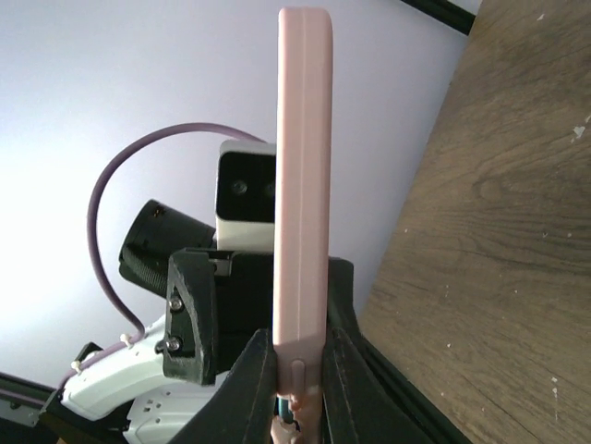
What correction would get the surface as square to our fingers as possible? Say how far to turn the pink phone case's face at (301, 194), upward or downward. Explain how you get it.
Normal (right, down, forward): (-0.02, 0.05, -1.00)
Fingers: (0.01, -0.42, 0.91)
Result: Turn it 22 degrees downward.
